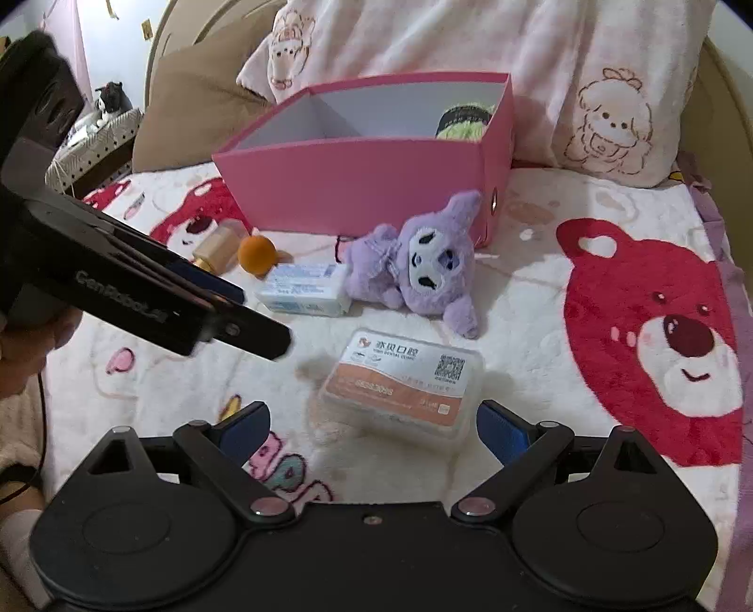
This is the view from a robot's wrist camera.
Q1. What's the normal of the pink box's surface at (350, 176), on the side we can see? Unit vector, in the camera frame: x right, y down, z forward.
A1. [-0.39, 0.77, -0.50]

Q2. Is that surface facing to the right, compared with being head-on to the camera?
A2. No.

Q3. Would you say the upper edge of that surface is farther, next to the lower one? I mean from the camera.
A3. No.

